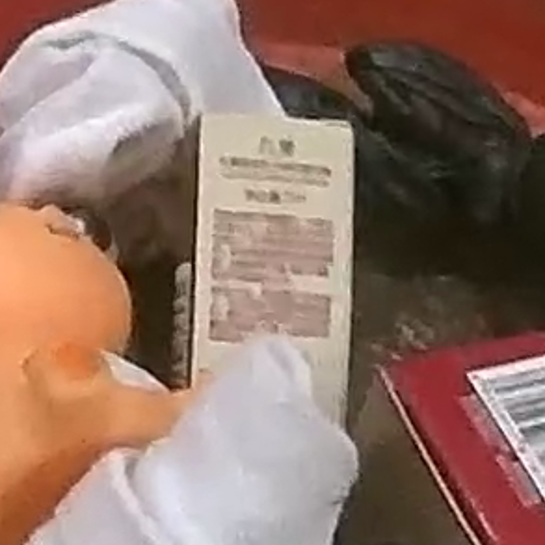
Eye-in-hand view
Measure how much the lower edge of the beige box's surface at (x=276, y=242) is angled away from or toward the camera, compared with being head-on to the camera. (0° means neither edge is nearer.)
7° toward.
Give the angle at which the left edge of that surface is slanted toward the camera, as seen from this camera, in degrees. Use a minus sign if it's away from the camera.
14
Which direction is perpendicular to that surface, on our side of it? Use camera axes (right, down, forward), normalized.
[0.23, -0.10, -0.97]
